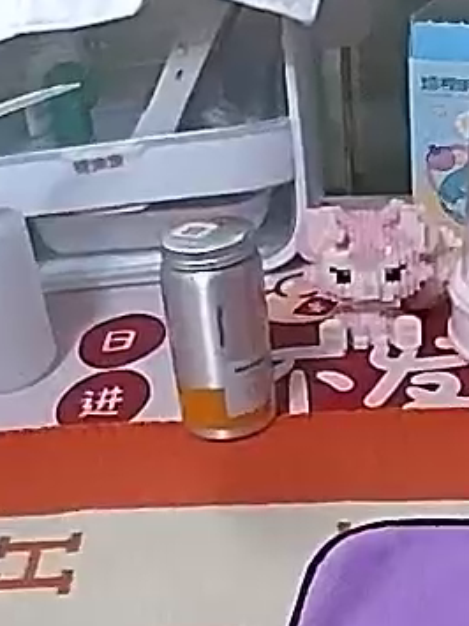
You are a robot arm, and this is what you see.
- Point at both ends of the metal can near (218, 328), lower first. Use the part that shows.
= (233, 438) and (205, 218)
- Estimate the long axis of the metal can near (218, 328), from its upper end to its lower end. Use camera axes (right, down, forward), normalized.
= x=0.12, y=0.91, z=0.39
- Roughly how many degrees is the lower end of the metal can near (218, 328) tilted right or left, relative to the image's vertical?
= Right by 7°
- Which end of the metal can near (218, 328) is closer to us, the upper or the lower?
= Upper
